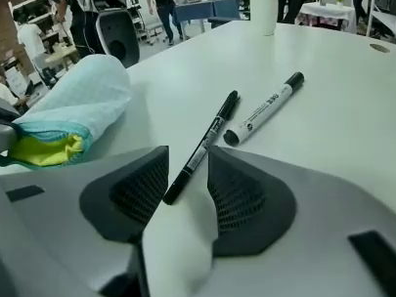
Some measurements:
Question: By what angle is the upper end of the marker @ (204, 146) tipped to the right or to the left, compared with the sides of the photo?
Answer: 32 deg to the right

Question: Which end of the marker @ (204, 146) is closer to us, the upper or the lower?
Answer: The lower end

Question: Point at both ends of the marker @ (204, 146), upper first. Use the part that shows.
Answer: (236, 91) and (165, 202)

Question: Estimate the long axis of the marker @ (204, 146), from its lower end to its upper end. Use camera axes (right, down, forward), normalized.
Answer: [0.51, -0.78, 0.36]

